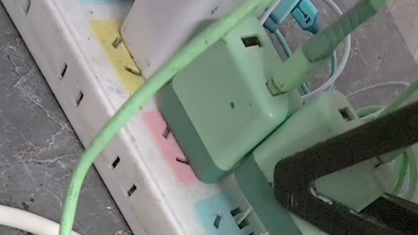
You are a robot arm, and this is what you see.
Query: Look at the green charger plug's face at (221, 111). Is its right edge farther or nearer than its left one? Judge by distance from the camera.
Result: Nearer.
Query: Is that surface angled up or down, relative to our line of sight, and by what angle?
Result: Down by 7 degrees.
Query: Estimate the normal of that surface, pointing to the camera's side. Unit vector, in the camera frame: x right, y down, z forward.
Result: (-0.54, 0.11, -0.84)
